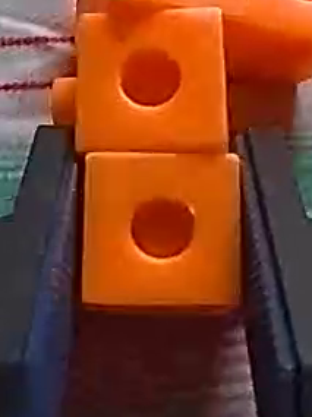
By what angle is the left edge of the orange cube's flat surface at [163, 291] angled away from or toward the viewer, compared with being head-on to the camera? 6° toward the viewer
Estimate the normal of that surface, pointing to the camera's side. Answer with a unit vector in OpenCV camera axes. x=0.09, y=-0.07, z=-0.99
